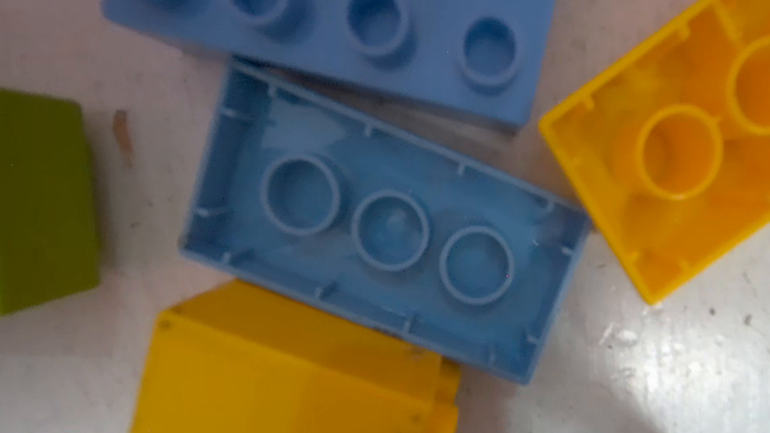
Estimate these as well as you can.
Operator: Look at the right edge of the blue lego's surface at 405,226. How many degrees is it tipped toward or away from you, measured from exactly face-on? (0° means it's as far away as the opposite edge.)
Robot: 7 degrees toward
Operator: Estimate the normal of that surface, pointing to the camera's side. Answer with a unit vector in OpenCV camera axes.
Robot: (-0.17, 0.00, -0.99)
